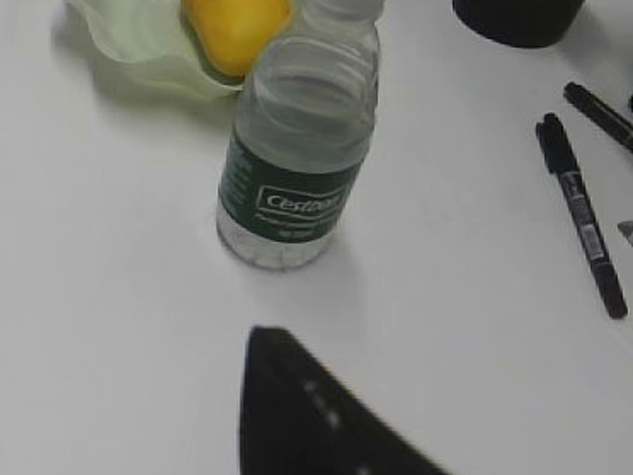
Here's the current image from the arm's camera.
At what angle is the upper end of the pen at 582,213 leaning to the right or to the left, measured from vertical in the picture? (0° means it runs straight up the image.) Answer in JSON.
{"direction": "left", "degrees": 21}
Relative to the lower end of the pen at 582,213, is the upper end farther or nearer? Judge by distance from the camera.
Farther
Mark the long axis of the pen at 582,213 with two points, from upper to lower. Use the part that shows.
544,115 and 621,317
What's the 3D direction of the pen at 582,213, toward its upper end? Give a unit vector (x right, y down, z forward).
[-0.08, -0.80, 0.60]
